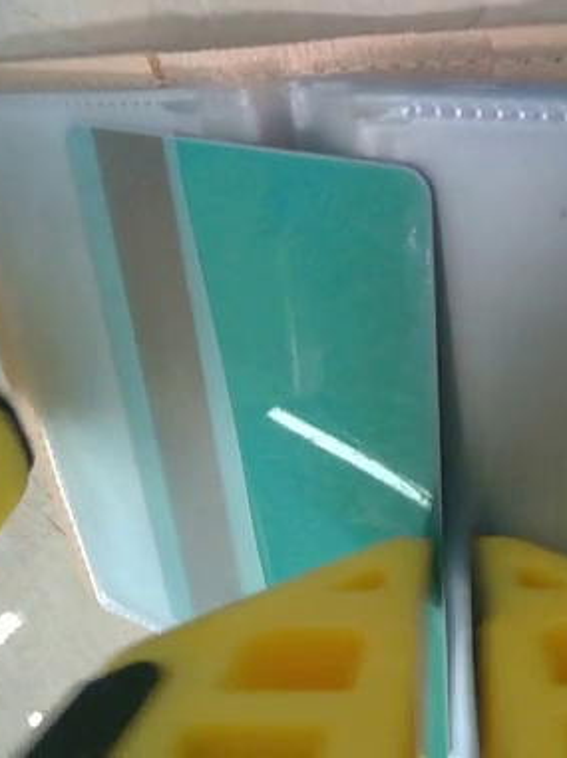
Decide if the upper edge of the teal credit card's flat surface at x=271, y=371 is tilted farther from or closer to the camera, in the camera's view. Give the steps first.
Normal (right, down, forward): x=-0.66, y=0.43, z=-0.61
Result: closer to the camera

